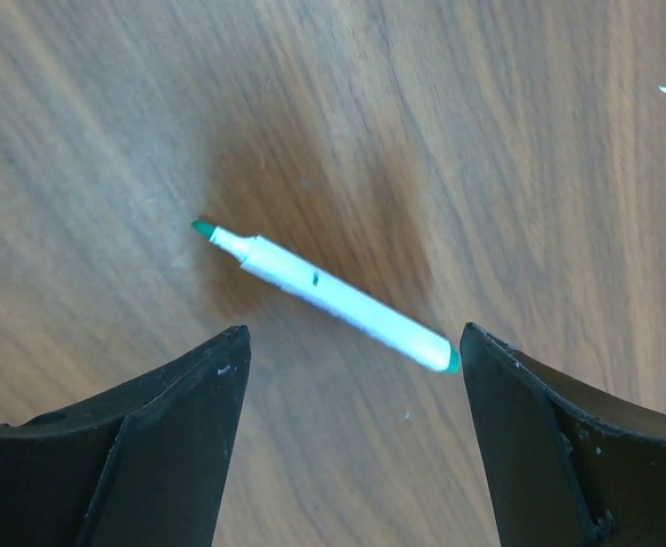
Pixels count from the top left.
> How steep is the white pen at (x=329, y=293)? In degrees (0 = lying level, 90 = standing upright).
0 degrees.
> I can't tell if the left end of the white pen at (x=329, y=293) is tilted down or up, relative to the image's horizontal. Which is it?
Up.
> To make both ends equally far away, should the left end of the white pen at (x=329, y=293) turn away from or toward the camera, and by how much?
Turn it away from the camera by 18 degrees.
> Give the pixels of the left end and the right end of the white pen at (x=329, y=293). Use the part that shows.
(x=194, y=220) and (x=460, y=365)
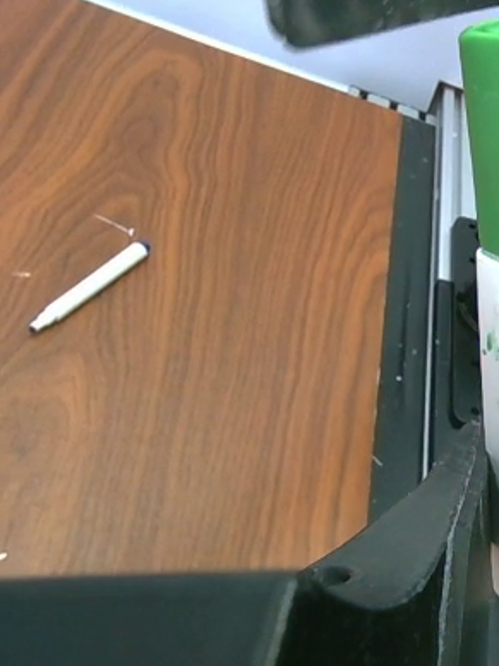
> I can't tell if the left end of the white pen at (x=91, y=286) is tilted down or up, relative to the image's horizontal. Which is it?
Down.
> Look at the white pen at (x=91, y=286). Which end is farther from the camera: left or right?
The right end.
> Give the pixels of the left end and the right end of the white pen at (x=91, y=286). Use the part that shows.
(x=30, y=330) and (x=147, y=245)
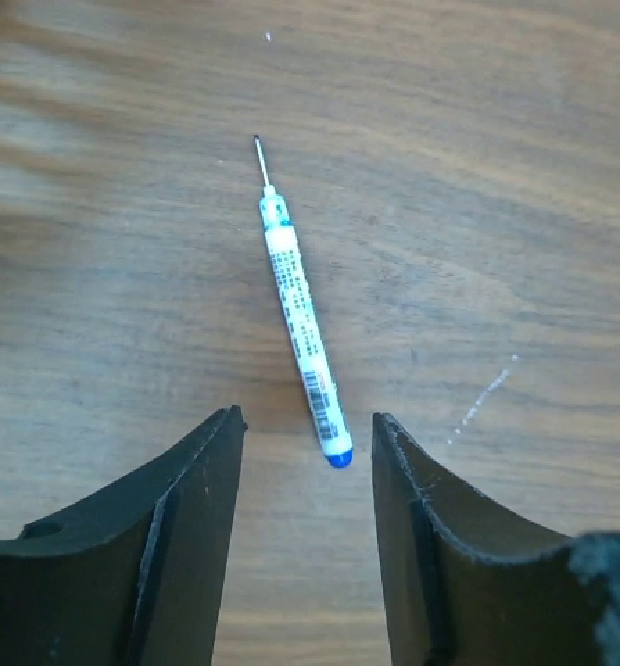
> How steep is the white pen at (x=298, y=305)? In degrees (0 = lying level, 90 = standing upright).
3 degrees.
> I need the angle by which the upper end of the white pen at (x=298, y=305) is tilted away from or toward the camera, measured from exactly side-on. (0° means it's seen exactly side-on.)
0 degrees.
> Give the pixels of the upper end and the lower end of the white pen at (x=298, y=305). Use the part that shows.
(x=253, y=135) and (x=340, y=467)
